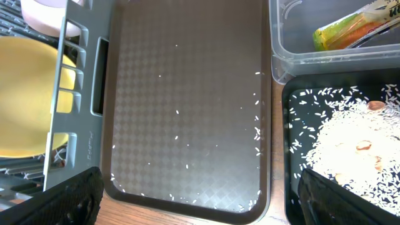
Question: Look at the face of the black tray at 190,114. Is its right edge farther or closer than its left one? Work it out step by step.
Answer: Normal (right, down, forward): x=-0.35, y=-0.09, z=-0.93
Result: closer

